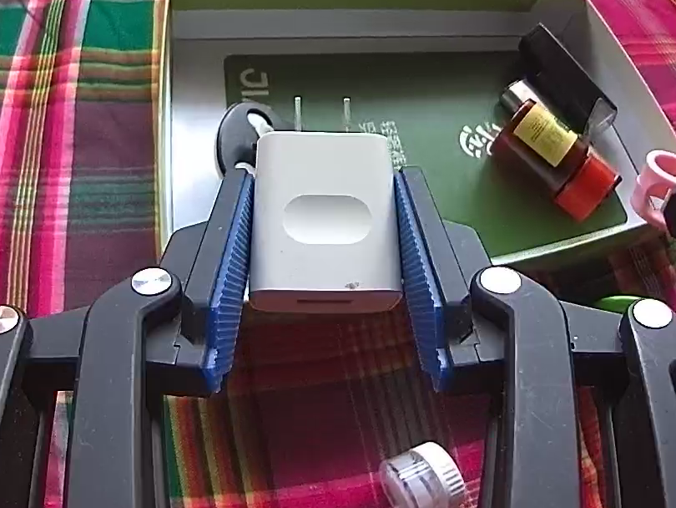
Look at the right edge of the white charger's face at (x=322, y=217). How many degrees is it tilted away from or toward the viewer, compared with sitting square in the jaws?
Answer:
2 deg away from the viewer.
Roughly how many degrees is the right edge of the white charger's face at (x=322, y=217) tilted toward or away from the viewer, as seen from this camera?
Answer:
4 deg away from the viewer.
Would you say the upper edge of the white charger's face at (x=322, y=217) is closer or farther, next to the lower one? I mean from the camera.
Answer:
Farther.
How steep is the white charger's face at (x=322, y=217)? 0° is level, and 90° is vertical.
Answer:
8 deg.
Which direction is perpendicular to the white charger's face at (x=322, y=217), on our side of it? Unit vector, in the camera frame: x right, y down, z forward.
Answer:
(0.09, -0.28, -0.95)
